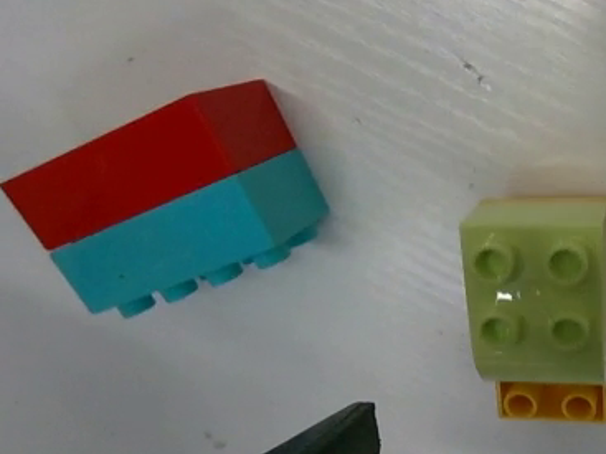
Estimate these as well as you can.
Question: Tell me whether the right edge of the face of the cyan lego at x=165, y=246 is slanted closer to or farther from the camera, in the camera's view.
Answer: closer

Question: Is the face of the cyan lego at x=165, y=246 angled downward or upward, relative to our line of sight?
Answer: down

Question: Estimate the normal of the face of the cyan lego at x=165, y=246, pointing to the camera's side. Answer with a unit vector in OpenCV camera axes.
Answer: [-0.44, 0.32, -0.84]

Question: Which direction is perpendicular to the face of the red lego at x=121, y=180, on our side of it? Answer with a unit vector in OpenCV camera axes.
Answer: [-0.46, 0.28, -0.84]

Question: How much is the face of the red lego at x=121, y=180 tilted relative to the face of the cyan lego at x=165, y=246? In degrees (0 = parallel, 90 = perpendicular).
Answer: 2 degrees

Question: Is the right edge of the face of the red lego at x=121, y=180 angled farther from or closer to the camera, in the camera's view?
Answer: closer

